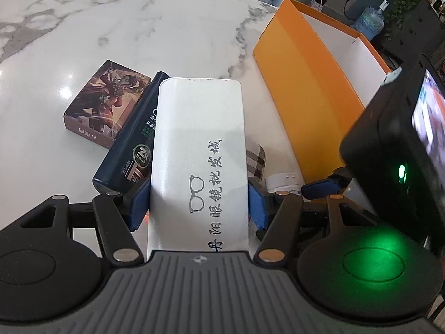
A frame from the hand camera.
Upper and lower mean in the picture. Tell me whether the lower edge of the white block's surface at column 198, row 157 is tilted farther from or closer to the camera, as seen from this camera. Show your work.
Normal (right, down, forward): x=0.12, y=-0.25, z=-0.96
Result: Closer to the camera.
